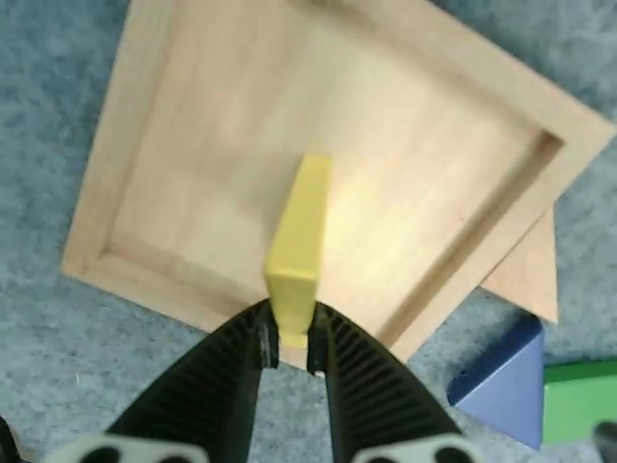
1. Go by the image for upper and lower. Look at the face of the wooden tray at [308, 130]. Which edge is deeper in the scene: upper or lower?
The lower edge
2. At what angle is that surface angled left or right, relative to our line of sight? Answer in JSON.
{"direction": "left", "degrees": 2}
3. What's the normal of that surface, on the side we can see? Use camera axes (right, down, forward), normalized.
x=-0.03, y=0.50, z=-0.87
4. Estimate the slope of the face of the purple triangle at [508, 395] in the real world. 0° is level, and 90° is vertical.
2°
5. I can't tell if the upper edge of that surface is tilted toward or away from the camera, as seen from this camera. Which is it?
Toward
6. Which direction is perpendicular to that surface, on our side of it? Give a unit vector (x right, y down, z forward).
x=-0.06, y=0.47, z=-0.88
